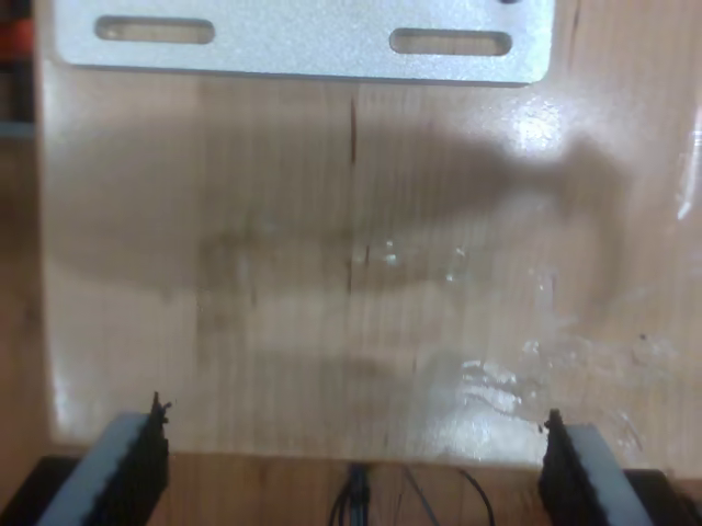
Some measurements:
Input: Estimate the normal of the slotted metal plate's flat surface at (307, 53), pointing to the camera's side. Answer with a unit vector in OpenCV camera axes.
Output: (-0.03, 0.26, -0.97)
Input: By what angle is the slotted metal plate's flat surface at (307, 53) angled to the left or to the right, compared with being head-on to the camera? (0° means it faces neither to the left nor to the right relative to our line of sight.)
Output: Left by 5 degrees
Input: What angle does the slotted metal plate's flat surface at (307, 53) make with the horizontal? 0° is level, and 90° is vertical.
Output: 3 degrees
